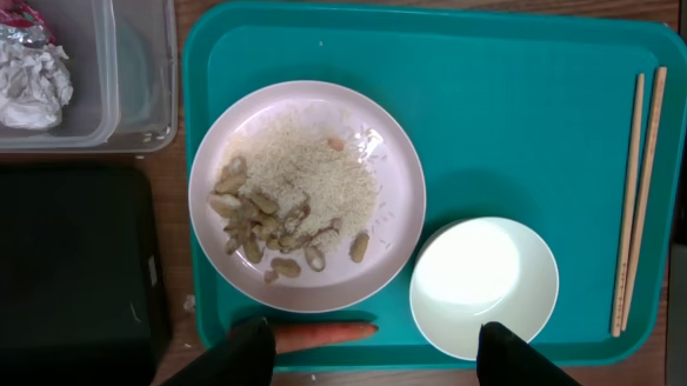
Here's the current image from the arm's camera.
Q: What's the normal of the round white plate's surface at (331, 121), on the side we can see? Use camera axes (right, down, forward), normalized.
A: [-0.01, 0.15, -0.99]
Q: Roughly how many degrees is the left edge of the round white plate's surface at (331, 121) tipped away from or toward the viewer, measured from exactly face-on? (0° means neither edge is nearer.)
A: away by 2 degrees
